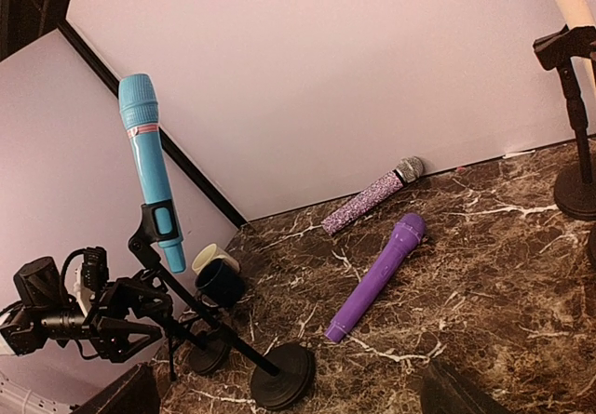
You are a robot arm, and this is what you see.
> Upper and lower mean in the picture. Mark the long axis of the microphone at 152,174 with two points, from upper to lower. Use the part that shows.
132,75 and 181,272
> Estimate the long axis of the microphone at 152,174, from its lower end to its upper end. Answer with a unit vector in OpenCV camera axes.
x=-0.22, y=-0.96, z=-0.16
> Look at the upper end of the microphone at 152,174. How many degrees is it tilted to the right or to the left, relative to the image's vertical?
Left by 14°
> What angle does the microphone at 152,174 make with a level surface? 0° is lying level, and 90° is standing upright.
61°
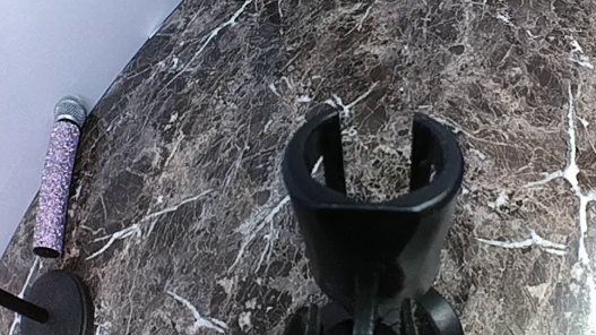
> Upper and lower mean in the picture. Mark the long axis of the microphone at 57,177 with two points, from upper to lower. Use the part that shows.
75,98 and 46,258
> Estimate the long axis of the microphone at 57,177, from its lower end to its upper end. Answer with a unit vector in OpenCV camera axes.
x=-0.20, y=-0.81, z=0.55
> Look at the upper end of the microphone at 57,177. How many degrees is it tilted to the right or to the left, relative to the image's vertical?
Right by 10°
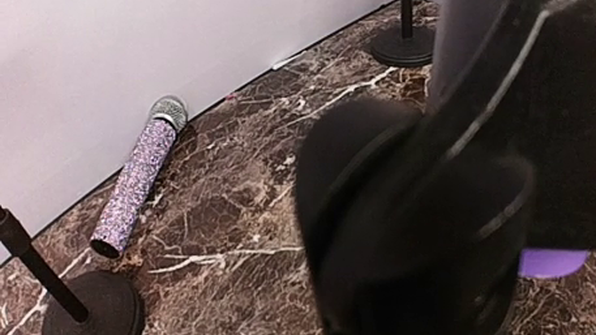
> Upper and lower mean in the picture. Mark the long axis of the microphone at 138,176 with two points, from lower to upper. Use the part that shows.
104,256 and 177,99
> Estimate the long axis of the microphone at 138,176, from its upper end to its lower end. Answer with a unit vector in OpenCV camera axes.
x=-0.12, y=0.70, z=-0.70
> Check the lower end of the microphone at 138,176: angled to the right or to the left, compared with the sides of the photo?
Left
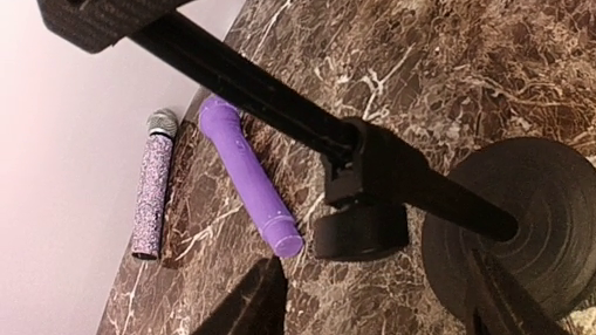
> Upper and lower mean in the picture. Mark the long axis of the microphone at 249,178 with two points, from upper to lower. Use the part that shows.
208,97 and 293,255
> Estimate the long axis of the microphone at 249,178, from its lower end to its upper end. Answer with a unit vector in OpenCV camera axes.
x=-0.42, y=-0.59, z=0.69
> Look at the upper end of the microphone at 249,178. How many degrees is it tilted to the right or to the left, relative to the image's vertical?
Left by 28°
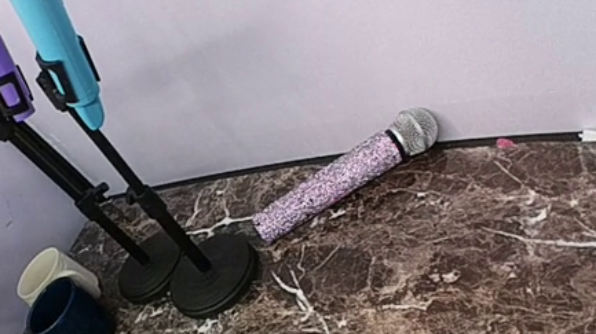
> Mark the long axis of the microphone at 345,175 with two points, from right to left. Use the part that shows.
434,118 and 257,232
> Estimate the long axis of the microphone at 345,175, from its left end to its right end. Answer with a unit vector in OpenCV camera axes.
x=0.83, y=-0.56, z=0.01
